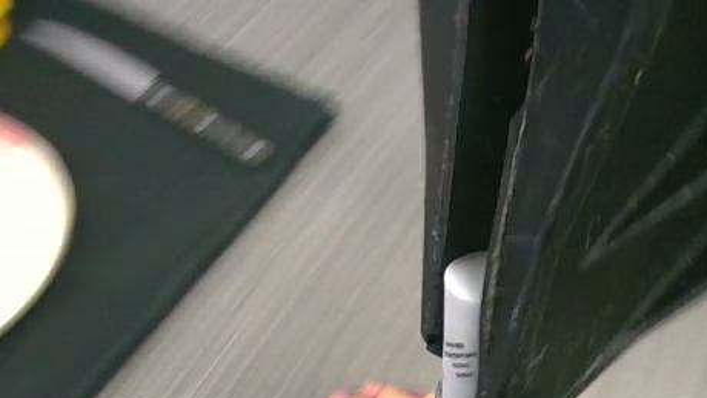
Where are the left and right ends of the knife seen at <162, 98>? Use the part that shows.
<27, 17> and <268, 160>
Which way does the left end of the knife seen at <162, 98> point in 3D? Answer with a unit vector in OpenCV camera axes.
x=-0.77, y=-0.43, z=0.47
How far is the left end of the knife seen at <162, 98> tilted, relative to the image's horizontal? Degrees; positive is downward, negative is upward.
-31
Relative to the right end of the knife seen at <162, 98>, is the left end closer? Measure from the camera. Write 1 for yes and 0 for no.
0
